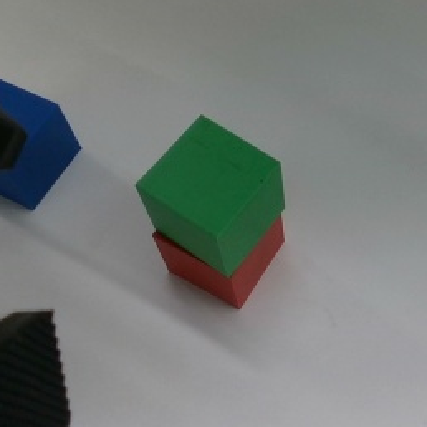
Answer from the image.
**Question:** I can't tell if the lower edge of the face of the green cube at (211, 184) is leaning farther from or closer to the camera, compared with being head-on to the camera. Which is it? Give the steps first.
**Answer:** Normal (right, down, forward): (-0.11, -0.38, -0.92)
Result: closer

